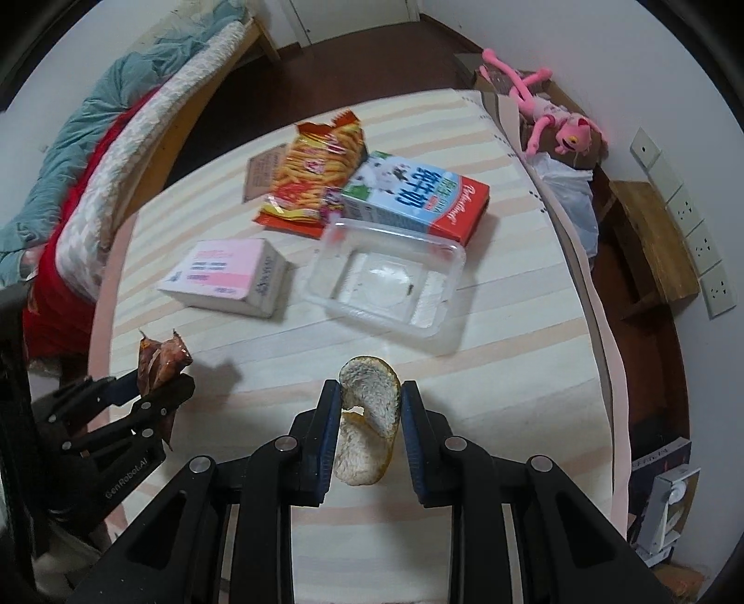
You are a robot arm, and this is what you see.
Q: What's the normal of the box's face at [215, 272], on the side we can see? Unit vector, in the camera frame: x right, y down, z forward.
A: (-0.21, -0.34, -0.92)
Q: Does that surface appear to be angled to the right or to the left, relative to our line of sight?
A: Left.
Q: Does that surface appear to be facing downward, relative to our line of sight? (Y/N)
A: N
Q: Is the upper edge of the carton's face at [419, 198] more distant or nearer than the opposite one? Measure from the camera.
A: More distant.
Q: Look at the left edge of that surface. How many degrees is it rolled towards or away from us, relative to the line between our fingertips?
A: 11 deg away.
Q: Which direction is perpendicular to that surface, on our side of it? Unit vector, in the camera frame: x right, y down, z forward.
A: (-0.18, -0.32, -0.93)
